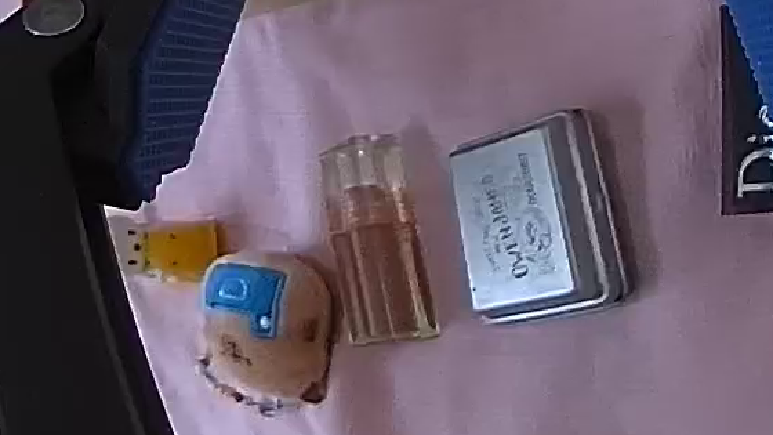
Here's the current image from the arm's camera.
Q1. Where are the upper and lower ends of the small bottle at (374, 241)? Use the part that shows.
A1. (352, 137) and (399, 342)

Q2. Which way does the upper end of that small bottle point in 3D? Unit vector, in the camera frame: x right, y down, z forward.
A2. (-0.19, -0.97, 0.14)

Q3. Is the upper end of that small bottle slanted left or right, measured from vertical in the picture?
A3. left

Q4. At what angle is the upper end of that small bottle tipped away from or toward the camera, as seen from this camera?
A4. away by 7°

